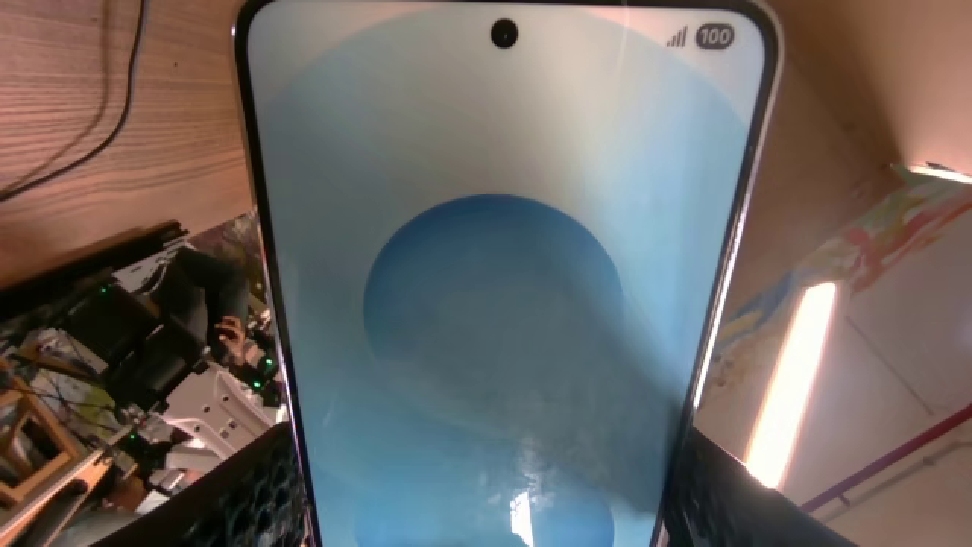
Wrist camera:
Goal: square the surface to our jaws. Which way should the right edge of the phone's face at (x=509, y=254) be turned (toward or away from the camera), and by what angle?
turn it away from the camera by 1 degree

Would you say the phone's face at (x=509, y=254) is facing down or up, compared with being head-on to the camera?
down

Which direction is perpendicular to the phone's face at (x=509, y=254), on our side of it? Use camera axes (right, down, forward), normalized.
(-0.02, 0.37, -0.93)

